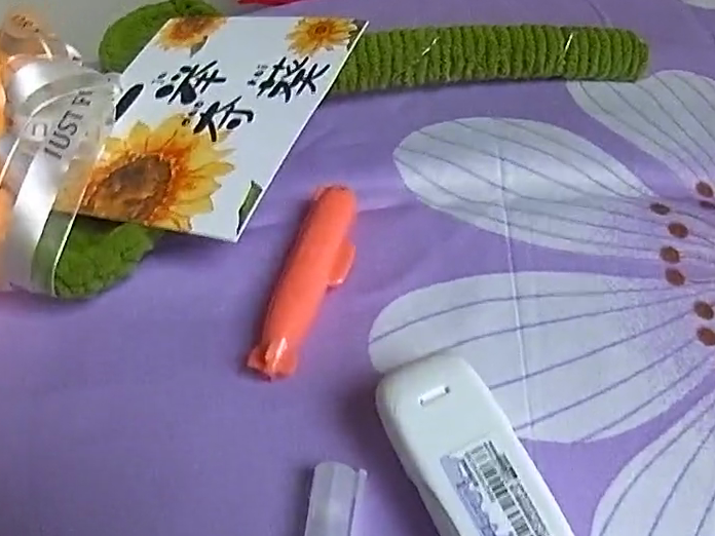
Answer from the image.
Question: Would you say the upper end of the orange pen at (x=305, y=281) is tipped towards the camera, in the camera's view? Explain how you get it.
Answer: Ends: upper (x=346, y=186); lower (x=267, y=377)
Axis, lower to upper (right, down, forward): x=0.29, y=-0.78, z=0.55
Result: No.

